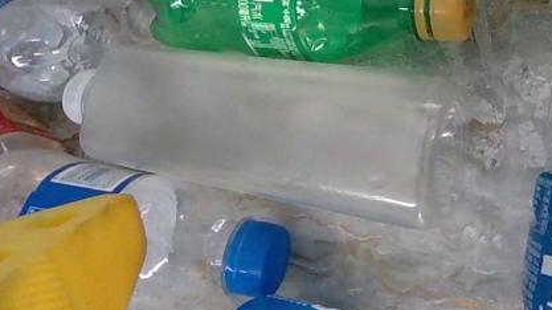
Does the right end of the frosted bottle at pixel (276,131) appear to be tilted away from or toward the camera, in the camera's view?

Toward.

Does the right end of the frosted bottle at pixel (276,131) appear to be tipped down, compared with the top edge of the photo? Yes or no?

Yes.

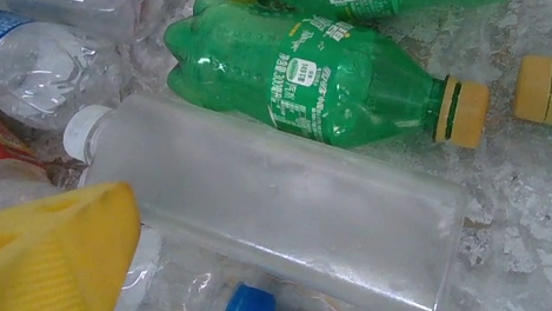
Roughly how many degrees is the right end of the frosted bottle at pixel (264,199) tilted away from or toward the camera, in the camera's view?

24 degrees toward.

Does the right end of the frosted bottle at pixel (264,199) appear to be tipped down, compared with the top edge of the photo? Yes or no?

Yes.

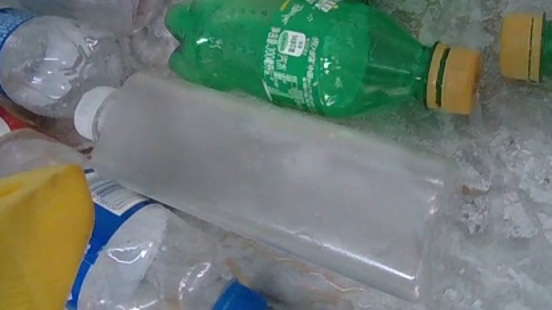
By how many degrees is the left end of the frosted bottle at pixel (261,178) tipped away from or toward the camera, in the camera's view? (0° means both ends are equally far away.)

29 degrees away.

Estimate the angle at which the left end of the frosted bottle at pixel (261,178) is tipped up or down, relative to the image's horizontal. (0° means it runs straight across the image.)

20 degrees up.

